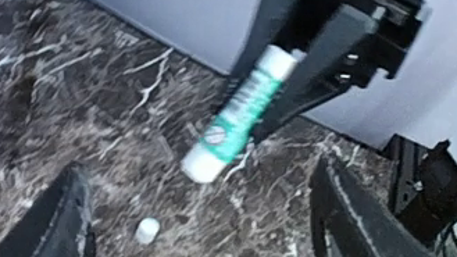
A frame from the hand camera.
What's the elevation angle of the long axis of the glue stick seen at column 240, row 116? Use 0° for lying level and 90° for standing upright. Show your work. Ends: upper column 284, row 50; lower column 194, row 180
Axis, lower to upper (right, down, forward): (0.56, -0.82, -0.07)
Up: (0.34, -0.69, -0.64)
Result: 54 degrees
